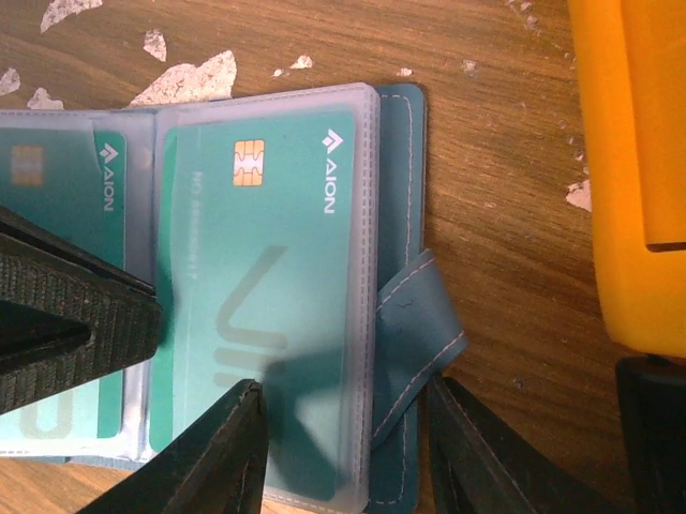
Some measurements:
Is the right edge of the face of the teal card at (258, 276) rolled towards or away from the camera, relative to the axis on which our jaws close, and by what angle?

Towards the camera by 18°

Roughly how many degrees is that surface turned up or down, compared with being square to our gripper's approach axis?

Up by 29°

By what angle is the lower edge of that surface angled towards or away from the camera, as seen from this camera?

0°

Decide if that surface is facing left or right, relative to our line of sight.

Left

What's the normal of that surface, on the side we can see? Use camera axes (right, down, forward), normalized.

[-0.31, -0.05, -0.95]

